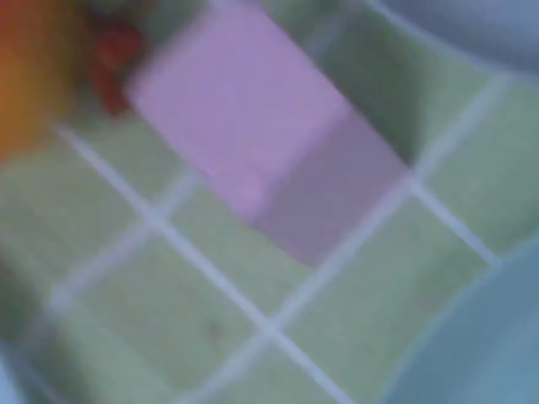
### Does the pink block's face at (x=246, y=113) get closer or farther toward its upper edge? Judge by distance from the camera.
farther

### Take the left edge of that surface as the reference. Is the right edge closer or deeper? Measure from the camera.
closer

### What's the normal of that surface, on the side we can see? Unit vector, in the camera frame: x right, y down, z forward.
x=-0.41, y=-0.26, z=-0.87

